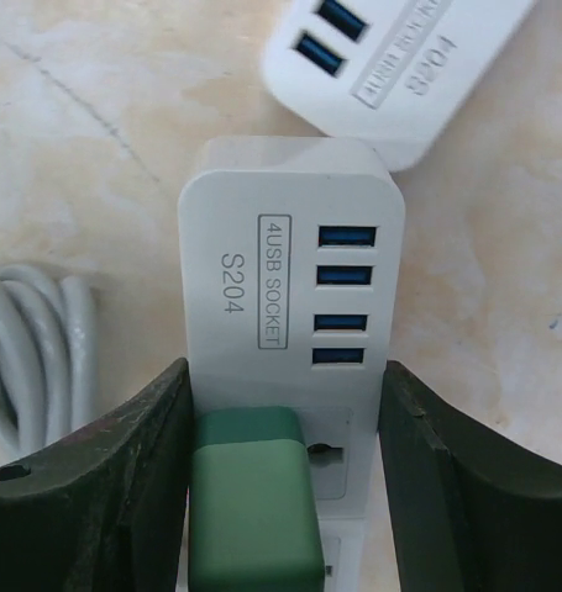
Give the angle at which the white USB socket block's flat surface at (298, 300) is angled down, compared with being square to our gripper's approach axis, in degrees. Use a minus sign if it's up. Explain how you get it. Normal (right, down, forward): (0.07, 0.44, -0.90)
Fingers: (0.03, -0.76, 0.65)
Result: -23
